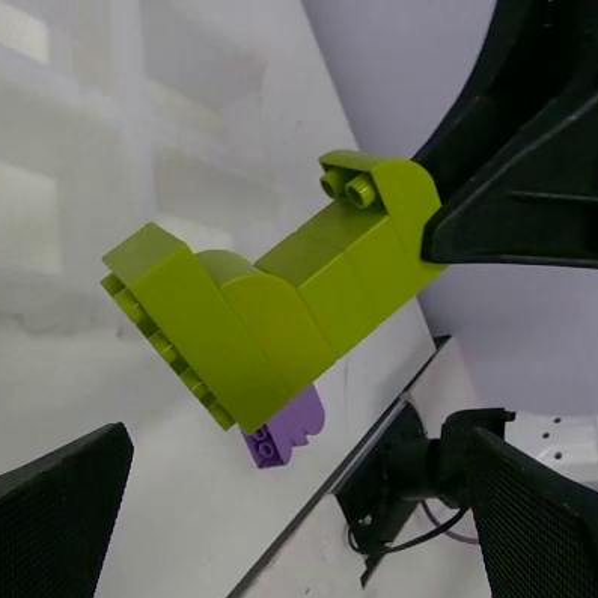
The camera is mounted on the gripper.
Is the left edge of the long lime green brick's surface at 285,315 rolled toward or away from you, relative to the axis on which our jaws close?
Toward.
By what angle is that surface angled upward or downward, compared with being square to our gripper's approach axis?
Up by 25 deg.
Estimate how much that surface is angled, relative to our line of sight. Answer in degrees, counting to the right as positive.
28
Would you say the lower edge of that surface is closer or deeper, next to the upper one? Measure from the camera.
Deeper.
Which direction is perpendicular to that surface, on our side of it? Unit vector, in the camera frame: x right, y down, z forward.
[0.47, 0.28, -0.84]
